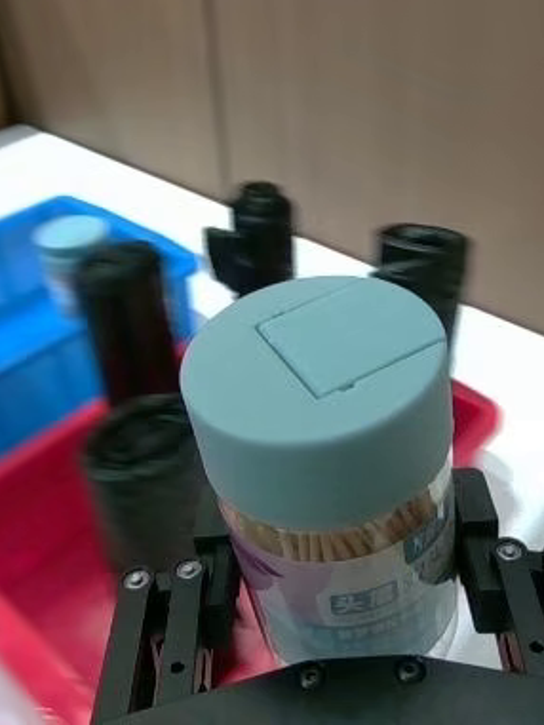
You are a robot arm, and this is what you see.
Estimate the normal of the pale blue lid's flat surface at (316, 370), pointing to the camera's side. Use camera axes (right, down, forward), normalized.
(-0.17, -0.71, -0.69)
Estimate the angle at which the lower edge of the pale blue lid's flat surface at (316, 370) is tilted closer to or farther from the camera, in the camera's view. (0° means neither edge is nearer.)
closer to the camera by 45 degrees
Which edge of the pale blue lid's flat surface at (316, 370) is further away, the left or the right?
the left edge
